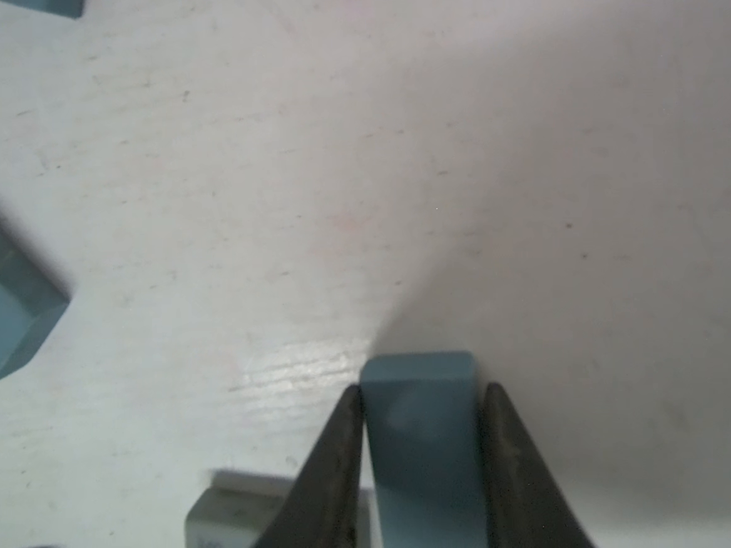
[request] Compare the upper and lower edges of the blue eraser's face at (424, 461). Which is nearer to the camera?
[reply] Upper.
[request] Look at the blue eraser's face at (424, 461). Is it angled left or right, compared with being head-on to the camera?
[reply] Left.
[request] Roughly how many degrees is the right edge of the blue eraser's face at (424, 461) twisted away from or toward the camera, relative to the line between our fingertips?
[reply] 8 deg toward.
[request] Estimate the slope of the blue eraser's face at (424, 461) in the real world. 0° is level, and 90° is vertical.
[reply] 1 deg.
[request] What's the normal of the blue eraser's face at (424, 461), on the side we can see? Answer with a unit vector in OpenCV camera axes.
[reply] [-0.26, 0.35, -0.90]
